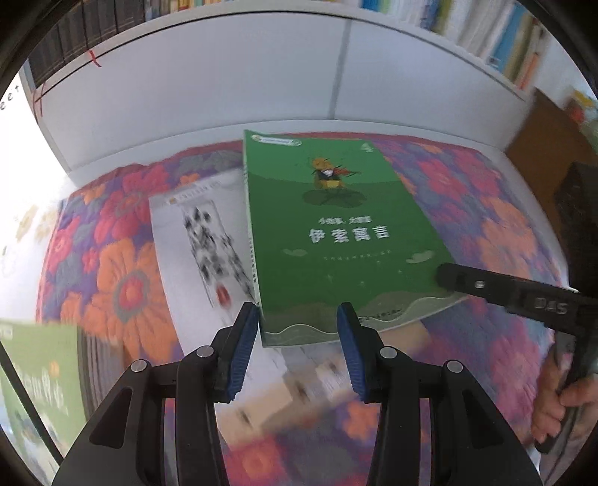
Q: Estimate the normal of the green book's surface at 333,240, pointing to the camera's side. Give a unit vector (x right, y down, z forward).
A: (0.18, -0.57, -0.80)
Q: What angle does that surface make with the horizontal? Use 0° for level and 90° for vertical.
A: 8°
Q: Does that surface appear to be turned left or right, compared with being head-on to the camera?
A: right
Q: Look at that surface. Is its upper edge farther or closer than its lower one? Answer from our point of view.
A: farther
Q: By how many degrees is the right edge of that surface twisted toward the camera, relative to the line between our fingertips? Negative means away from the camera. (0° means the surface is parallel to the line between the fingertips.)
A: -9
